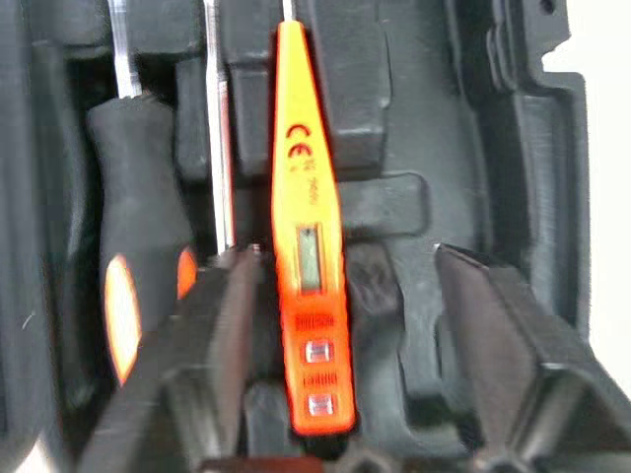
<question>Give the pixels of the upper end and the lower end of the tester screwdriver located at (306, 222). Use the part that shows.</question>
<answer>(291, 0) and (321, 435)</answer>
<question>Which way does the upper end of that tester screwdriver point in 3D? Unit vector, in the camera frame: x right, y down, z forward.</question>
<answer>x=-0.07, y=-1.00, z=0.01</answer>
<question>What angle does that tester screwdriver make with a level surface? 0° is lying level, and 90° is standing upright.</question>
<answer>1°</answer>
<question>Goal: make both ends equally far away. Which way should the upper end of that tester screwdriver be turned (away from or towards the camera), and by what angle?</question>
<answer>turn it towards the camera by 4°</answer>
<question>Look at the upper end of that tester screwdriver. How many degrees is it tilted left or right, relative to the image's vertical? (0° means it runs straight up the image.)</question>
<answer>left by 4°</answer>
